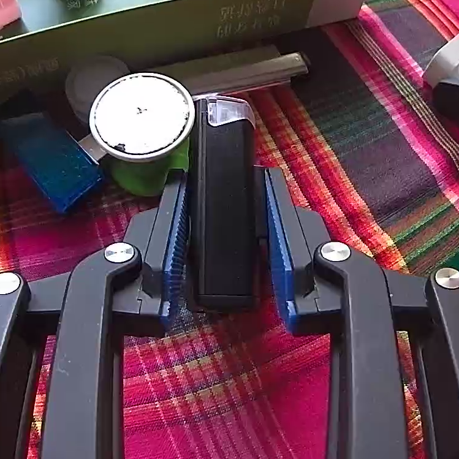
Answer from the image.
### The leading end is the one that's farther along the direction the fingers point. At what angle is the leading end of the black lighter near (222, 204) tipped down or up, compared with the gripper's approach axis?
38° up

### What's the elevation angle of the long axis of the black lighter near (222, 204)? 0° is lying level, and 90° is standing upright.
3°

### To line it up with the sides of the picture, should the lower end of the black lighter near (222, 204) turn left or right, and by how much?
turn it 1° left

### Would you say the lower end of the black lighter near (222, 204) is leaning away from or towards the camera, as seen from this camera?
towards

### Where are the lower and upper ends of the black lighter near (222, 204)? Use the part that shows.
(225, 311) and (219, 96)

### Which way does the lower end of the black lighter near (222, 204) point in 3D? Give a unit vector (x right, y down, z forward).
(0.03, 0.97, -0.25)

